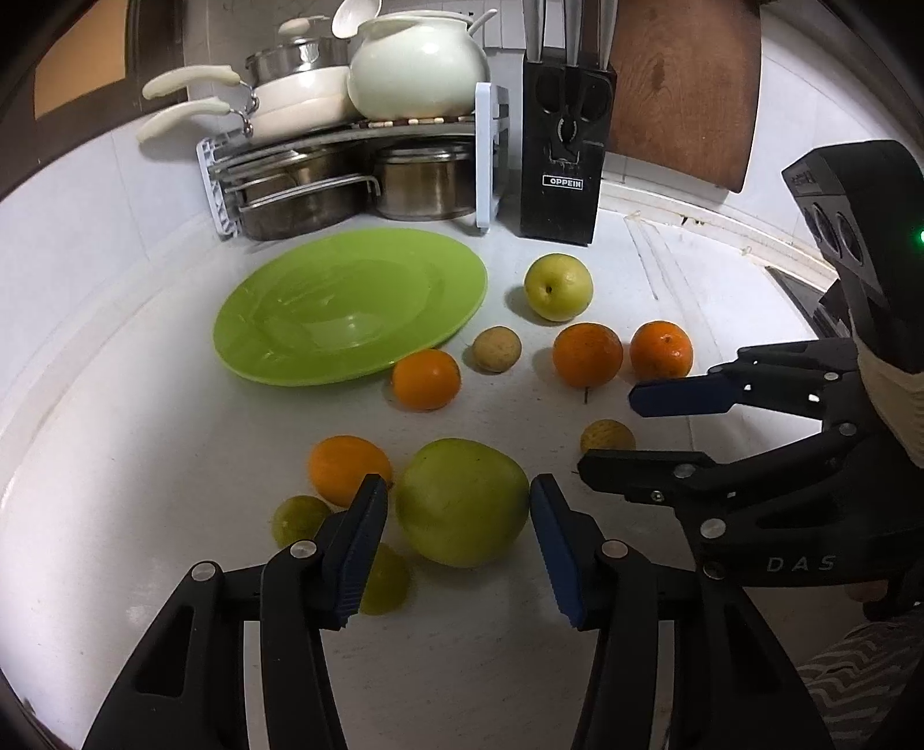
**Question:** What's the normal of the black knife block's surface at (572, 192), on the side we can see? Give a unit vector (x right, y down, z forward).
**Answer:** (-0.21, 0.57, -0.79)

